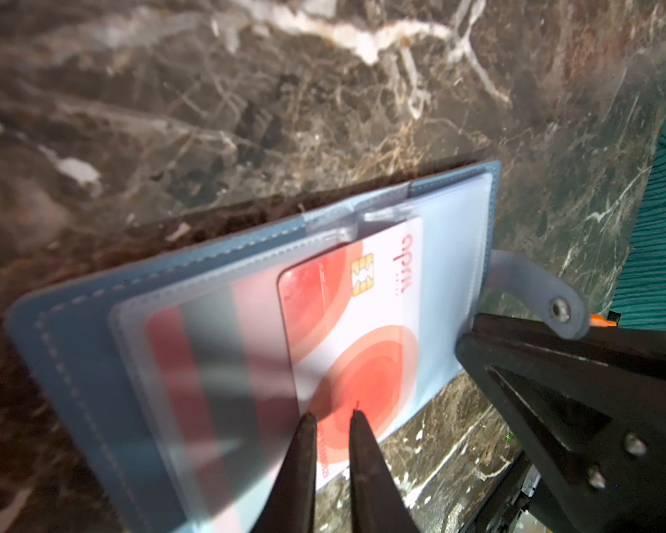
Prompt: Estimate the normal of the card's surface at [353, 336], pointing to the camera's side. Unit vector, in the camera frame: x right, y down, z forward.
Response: x=0.59, y=0.29, z=-0.75

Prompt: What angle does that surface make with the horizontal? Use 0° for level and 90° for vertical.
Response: 0 deg

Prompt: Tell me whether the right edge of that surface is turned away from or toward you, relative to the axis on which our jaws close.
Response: Away from me

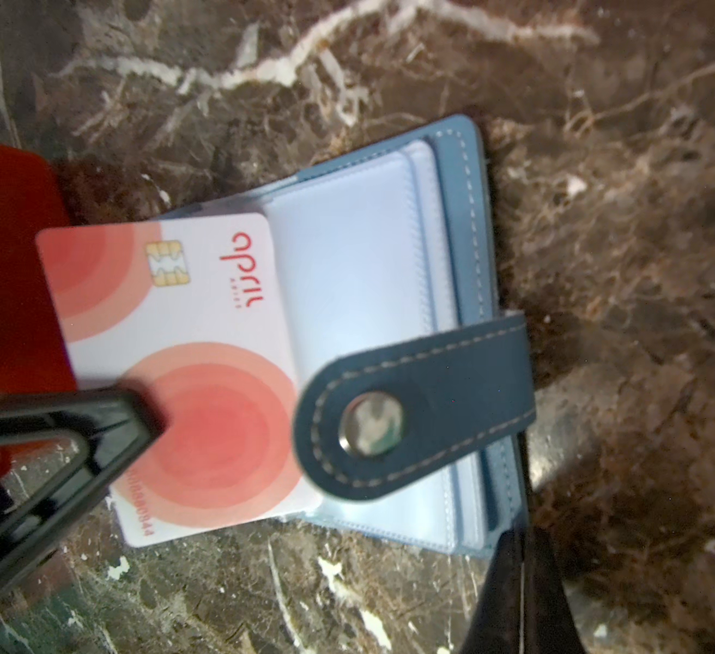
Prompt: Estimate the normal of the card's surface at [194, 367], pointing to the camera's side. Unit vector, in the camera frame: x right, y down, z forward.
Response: x=-0.18, y=0.11, z=-0.98

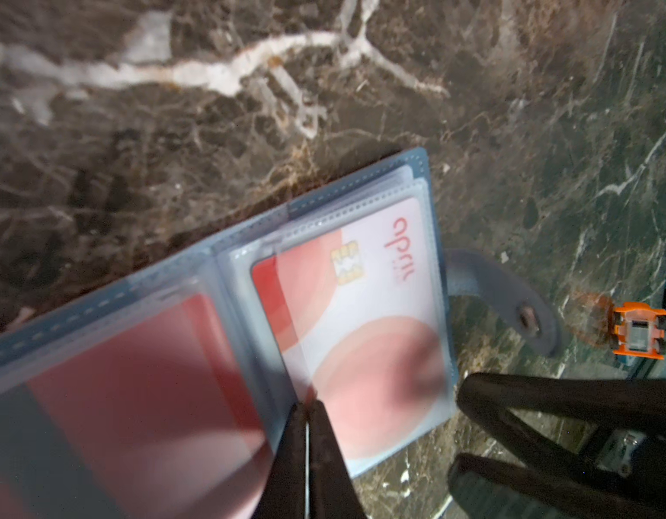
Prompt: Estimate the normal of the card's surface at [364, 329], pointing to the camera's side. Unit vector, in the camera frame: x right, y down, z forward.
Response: x=0.43, y=0.25, z=-0.87

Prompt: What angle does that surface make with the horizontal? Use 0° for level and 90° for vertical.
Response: 9 deg

